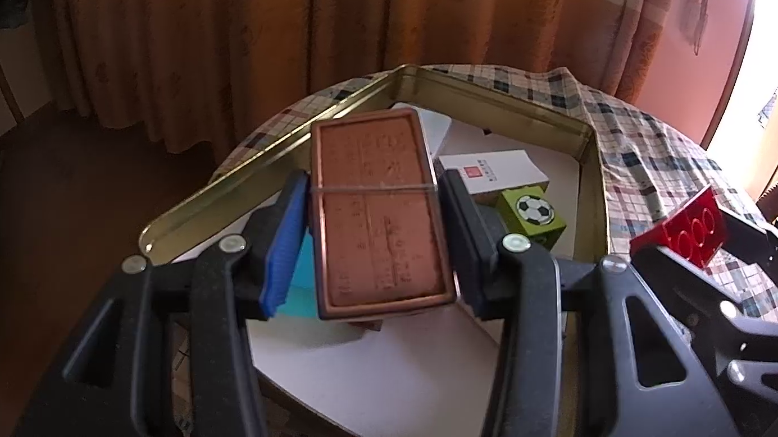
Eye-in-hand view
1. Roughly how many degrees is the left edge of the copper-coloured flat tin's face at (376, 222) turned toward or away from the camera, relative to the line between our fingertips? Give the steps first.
Normal (right, down, forward): x=-0.02, y=-0.34, z=-0.94
Line between the fingertips: x=1.00, y=-0.01, z=0.06
Result: 4 degrees away
